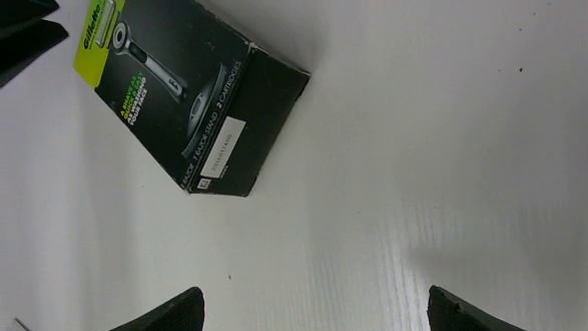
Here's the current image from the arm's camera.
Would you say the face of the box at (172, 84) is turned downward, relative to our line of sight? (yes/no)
No.
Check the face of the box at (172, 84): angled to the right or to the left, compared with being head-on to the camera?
To the left.
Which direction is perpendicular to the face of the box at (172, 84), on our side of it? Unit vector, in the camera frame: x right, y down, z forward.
x=-0.61, y=-0.10, z=-0.78
